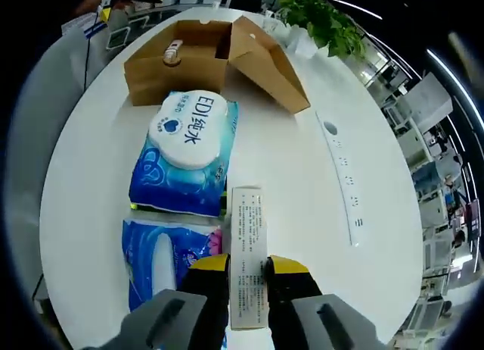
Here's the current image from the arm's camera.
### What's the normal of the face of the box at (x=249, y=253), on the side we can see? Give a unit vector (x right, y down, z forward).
x=0.12, y=-0.61, z=-0.79

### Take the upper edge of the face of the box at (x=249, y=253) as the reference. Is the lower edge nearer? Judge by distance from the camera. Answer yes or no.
yes

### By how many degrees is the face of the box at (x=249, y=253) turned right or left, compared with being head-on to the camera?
right by 9 deg

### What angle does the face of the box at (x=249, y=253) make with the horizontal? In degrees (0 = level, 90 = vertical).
15 deg

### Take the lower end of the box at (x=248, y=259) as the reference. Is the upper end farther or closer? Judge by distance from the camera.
farther

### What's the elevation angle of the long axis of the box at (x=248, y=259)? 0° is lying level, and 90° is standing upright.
13 deg

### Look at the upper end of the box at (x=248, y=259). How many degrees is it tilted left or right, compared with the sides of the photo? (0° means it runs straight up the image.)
0 deg

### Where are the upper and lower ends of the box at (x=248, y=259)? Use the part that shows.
(x=249, y=187) and (x=248, y=329)

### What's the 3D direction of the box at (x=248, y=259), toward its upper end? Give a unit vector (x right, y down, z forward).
x=0.03, y=-0.79, z=0.61

